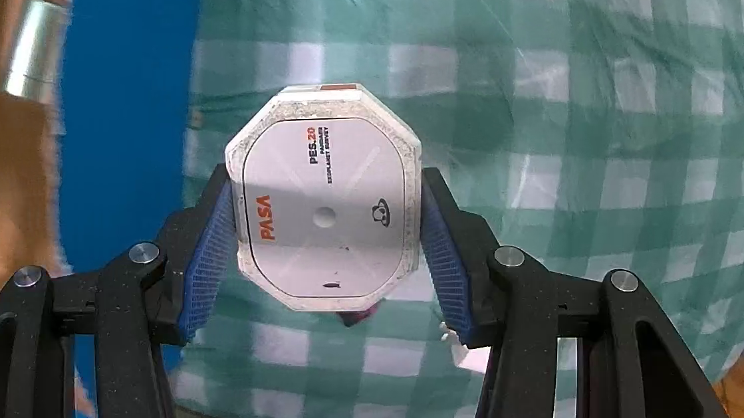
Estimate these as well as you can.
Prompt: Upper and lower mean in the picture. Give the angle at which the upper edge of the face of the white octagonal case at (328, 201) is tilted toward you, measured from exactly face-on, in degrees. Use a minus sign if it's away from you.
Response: 17

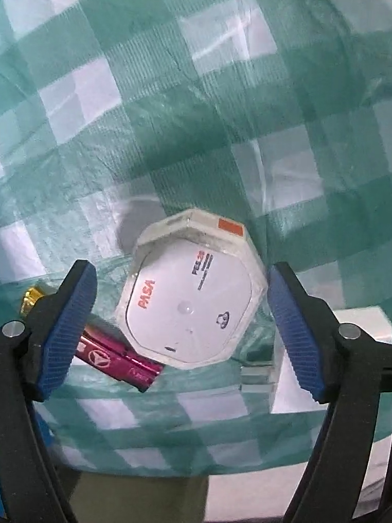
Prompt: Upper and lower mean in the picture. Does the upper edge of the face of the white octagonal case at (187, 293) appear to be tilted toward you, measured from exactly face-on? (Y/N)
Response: Y

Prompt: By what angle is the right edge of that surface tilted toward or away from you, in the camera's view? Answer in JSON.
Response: {"direction": "toward", "degrees": 9}

